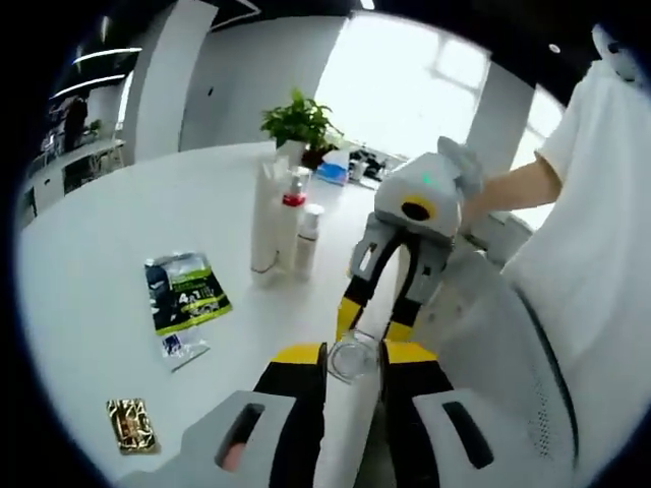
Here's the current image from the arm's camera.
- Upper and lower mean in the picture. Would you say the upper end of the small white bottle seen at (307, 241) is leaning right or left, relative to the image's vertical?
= Right.
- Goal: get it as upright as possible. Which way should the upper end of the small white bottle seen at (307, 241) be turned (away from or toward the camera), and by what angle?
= Turn it toward the camera by 4 deg.
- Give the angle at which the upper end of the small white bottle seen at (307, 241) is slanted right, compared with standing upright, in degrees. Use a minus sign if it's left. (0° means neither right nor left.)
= -4
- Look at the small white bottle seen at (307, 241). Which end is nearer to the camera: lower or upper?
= The upper end.
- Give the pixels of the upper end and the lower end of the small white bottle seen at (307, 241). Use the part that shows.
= (313, 204) and (302, 278)
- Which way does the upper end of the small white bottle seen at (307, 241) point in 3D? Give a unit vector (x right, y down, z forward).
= (0.18, -0.87, -0.46)
